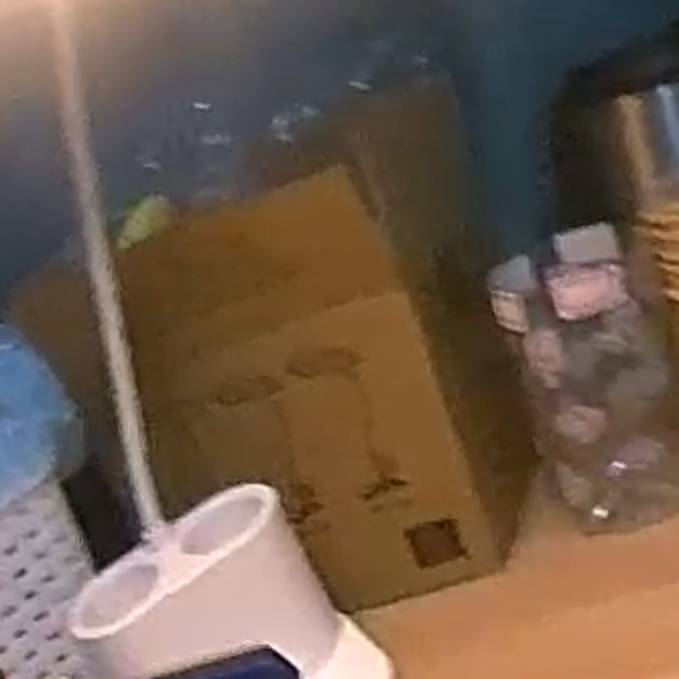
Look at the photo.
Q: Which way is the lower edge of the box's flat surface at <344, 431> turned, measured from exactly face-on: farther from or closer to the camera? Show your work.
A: Normal (right, down, forward): [-0.29, 0.36, -0.89]
Result: farther from the camera
